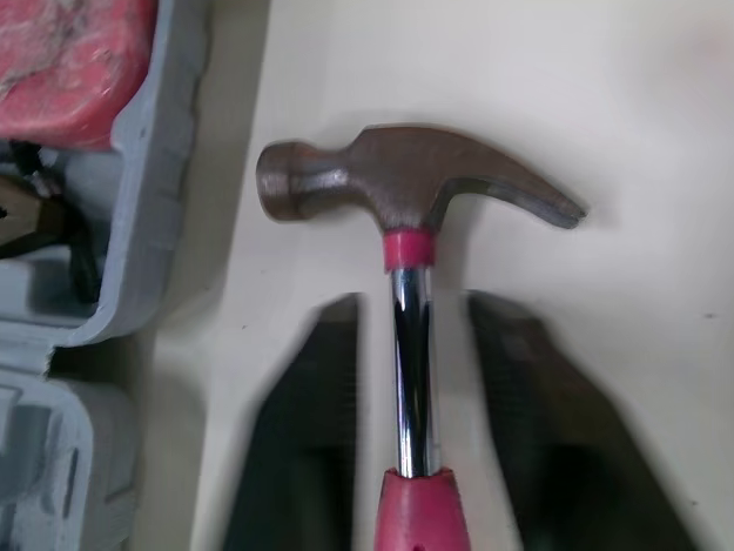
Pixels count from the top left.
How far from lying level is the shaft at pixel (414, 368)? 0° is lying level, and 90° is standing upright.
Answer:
0°
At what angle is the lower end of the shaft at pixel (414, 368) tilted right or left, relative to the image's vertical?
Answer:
Right by 2°
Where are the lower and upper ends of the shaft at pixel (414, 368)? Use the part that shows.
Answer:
(418, 477) and (411, 267)
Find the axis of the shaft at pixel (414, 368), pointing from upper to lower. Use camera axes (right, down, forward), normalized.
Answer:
(0.02, 0.99, -0.12)
